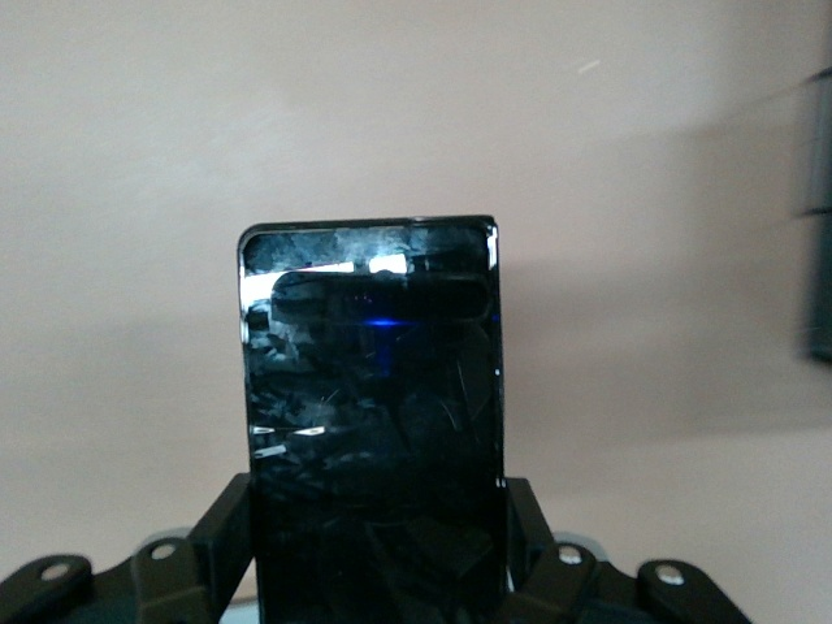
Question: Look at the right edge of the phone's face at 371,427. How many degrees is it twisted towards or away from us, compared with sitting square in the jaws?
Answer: away by 1 deg

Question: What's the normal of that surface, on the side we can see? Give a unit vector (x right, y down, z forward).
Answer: [0.02, 0.02, -1.00]

